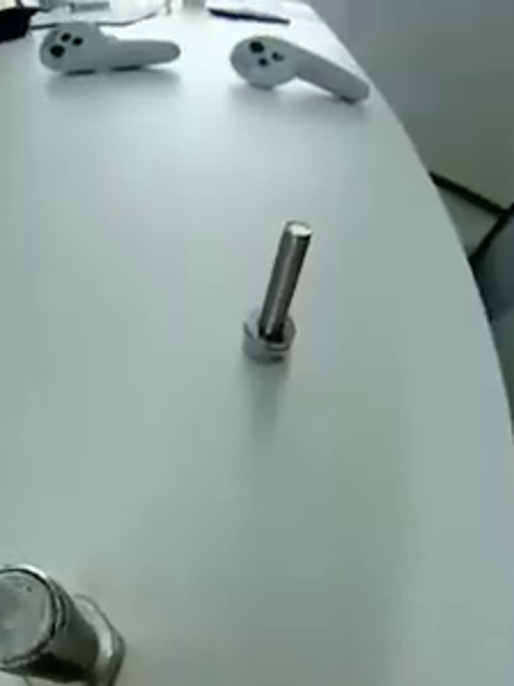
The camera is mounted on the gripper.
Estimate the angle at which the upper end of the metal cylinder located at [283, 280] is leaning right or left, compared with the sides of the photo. Right by 17°
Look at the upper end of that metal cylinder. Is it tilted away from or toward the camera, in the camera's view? Toward
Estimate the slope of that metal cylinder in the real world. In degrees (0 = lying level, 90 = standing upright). 89°
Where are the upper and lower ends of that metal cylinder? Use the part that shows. [300, 222] and [265, 338]
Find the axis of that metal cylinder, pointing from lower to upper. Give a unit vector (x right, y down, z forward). (0.21, -0.64, -0.74)
